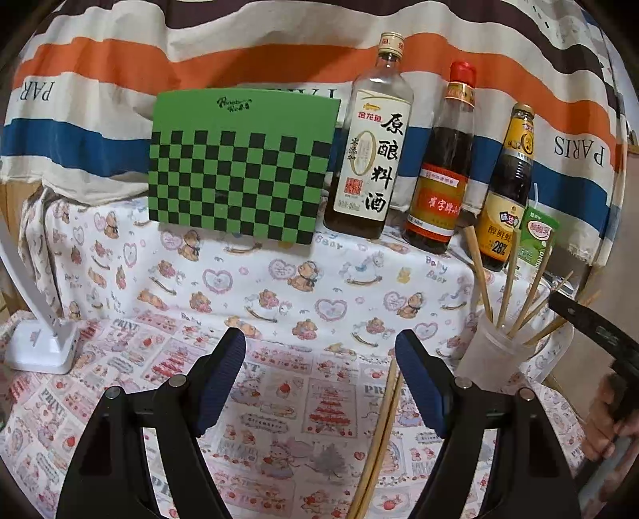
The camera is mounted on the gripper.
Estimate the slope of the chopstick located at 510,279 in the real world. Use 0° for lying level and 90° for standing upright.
66 degrees
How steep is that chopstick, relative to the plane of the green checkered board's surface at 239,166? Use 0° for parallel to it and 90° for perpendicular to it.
1 degree
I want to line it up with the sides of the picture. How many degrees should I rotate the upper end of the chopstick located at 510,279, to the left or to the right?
turn it left by 10 degrees
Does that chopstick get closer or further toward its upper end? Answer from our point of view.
closer
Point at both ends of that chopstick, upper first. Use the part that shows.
516,228 and 498,329
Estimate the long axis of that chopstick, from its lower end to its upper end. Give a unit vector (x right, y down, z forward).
(-0.21, -0.89, -0.41)
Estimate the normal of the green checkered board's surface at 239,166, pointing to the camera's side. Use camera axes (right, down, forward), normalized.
(0.00, 0.44, -0.90)
